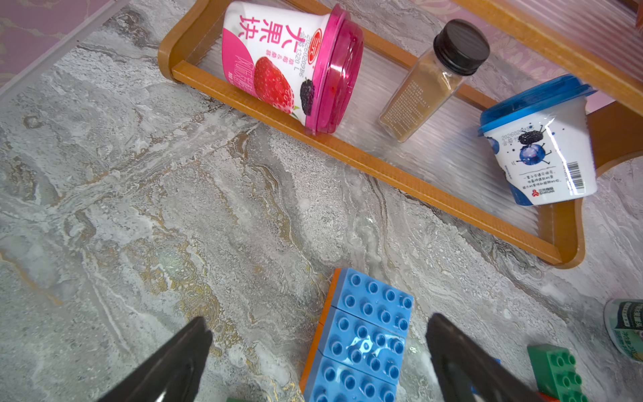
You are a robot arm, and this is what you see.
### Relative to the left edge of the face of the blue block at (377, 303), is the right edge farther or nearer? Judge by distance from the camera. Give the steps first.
Normal (right, down, forward): (0.23, -0.32, -0.92)
Result: farther

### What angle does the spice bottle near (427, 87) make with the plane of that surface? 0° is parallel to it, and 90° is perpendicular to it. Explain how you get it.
Ends: lower (389, 133); upper (477, 28)
Axis, upper to lower (right, down, forward): (-0.28, 0.36, 0.89)
Other normal: (0.23, -0.32, -0.92)
Result: 86 deg

